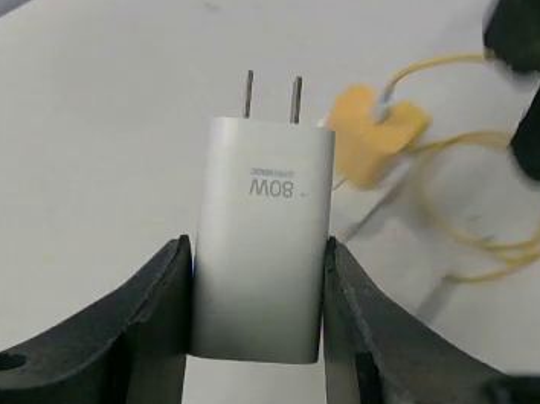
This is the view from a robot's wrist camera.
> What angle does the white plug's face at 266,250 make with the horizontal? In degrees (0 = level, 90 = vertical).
34 degrees
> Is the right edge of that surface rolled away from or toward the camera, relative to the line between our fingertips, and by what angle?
Away from the camera by 3 degrees
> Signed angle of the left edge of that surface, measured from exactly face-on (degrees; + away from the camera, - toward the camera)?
-1
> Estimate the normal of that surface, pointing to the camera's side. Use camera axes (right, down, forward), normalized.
x=0.02, y=-0.06, z=-1.00
